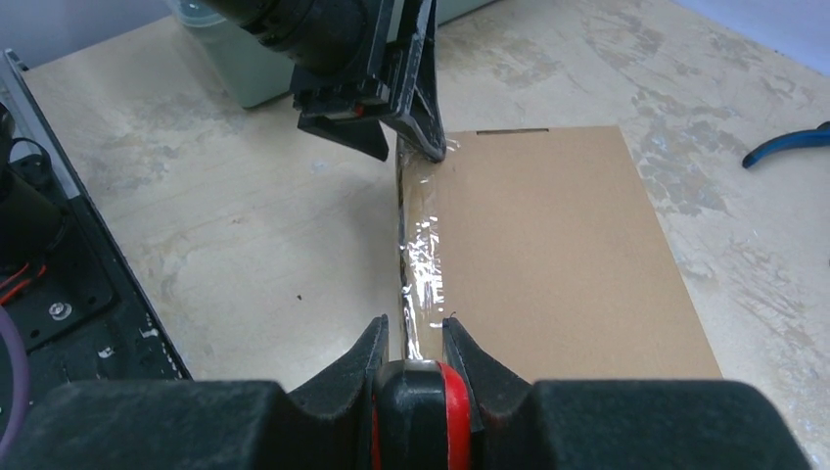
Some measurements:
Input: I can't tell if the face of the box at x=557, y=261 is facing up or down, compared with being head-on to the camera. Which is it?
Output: Up.
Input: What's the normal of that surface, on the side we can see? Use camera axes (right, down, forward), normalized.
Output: (0.05, -0.57, -0.82)
